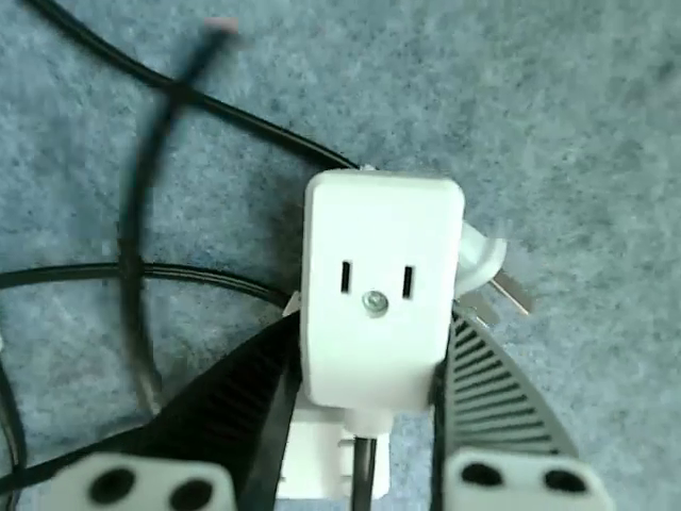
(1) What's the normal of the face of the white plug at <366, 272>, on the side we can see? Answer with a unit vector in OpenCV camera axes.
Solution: [-0.14, 0.28, -0.95]
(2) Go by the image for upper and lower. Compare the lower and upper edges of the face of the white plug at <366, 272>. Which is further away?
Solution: Lower
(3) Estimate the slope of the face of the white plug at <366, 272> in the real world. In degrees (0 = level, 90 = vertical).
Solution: 10°
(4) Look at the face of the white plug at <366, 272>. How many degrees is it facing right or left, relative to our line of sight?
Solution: 5° left
